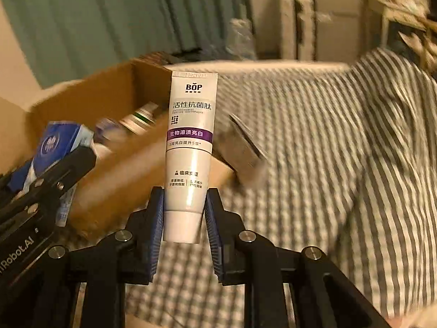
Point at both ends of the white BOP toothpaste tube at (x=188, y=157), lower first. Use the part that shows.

(x=182, y=243) and (x=193, y=71)

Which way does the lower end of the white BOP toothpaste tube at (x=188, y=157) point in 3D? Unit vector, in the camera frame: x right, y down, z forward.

[-0.04, 0.99, -0.14]

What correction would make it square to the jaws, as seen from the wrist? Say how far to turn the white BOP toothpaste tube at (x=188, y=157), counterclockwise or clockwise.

Turn it CCW by 4°

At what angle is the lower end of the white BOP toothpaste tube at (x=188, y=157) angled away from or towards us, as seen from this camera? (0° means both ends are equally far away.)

Towards by 11°

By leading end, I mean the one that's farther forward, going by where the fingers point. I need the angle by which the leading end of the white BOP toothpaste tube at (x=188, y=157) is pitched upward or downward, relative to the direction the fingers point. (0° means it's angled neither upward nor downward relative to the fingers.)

Up by 60°

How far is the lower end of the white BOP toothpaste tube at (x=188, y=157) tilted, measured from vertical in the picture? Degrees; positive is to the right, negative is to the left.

-4

